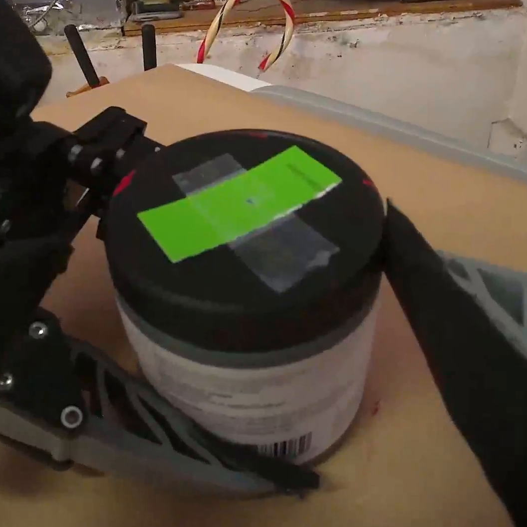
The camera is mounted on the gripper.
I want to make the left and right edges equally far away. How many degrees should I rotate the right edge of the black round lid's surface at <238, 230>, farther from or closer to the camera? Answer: turn it farther from the camera by 5 deg
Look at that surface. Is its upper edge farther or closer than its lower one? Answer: farther
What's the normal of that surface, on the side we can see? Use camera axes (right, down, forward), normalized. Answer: (-0.03, -0.63, -0.78)
